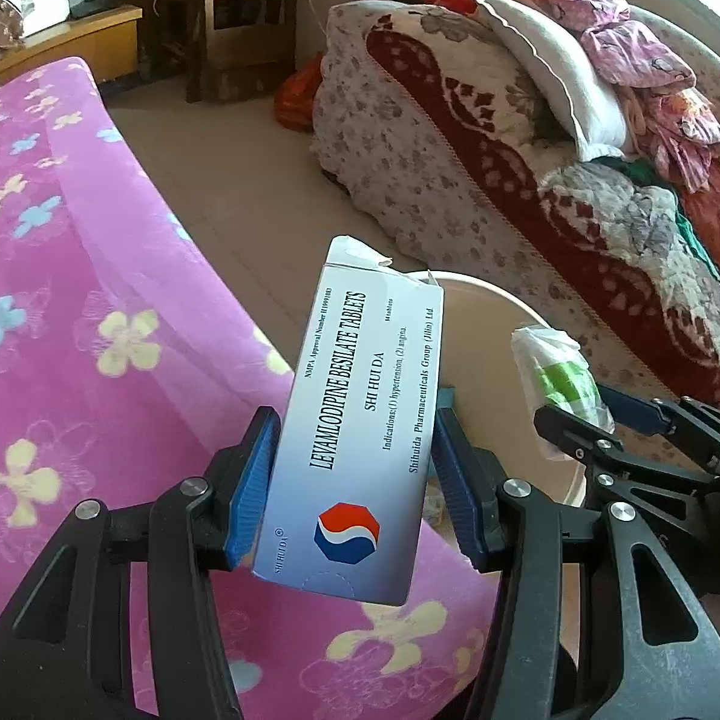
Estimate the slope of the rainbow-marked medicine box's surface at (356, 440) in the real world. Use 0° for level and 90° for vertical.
11°
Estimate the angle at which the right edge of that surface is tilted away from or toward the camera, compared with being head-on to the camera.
5° away
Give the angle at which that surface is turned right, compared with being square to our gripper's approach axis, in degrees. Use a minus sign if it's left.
5
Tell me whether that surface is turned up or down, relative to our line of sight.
up
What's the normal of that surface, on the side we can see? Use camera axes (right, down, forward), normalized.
[0.09, -0.36, -0.93]
